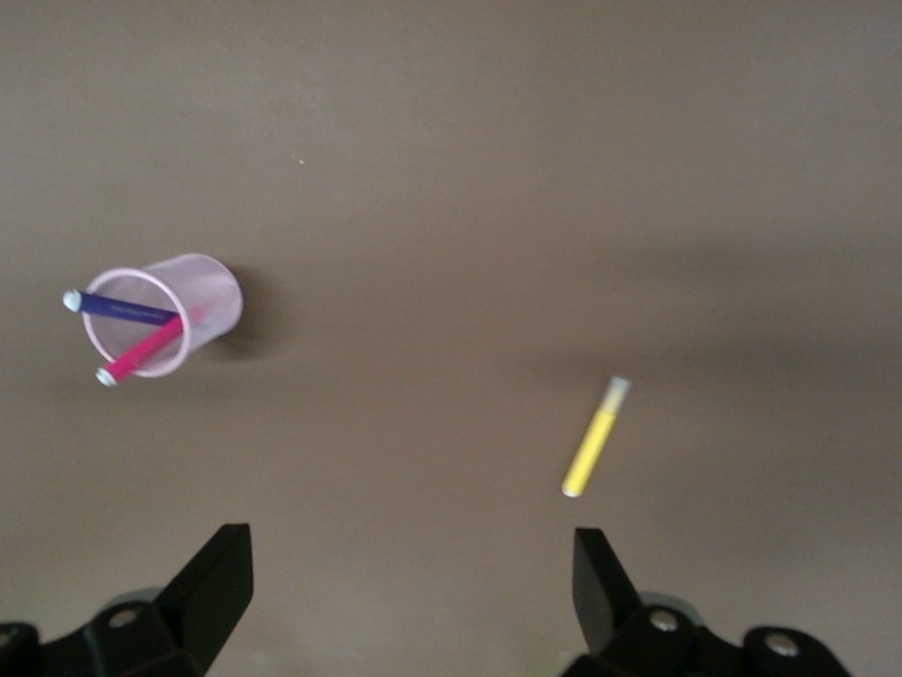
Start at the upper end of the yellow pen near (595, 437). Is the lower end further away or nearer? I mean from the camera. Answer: further away
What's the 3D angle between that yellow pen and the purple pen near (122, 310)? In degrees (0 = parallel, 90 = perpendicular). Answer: 76°
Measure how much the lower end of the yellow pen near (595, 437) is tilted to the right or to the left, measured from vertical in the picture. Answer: 24° left
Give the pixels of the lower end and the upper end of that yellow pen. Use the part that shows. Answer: (568, 496) and (622, 378)
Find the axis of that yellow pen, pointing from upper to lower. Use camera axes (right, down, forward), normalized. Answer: x=-0.30, y=0.90, z=0.30
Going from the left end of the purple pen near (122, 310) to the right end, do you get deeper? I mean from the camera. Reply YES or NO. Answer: YES
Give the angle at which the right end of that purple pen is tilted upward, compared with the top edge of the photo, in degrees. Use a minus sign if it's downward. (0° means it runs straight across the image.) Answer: -10
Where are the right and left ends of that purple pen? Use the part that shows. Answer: (177, 319) and (63, 299)
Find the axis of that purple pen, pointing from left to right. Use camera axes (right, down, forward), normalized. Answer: x=0.45, y=0.13, z=0.88
